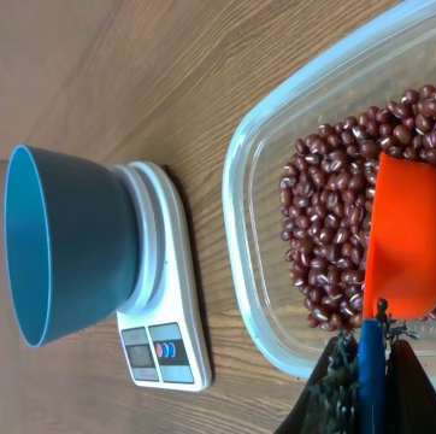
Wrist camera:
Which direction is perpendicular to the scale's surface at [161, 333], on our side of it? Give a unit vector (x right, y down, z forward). (-0.85, 0.12, -0.51)
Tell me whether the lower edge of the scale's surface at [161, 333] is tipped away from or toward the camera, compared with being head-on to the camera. Away
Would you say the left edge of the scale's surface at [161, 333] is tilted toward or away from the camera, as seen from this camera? Away
